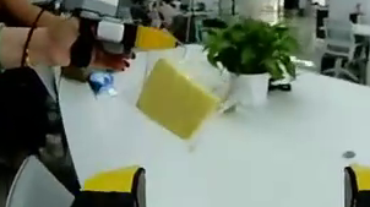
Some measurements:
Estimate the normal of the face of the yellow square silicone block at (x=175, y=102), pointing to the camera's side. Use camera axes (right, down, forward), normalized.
[-0.26, 0.06, -0.96]
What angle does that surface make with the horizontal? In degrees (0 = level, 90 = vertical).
70 deg.
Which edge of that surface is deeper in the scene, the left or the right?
Left.
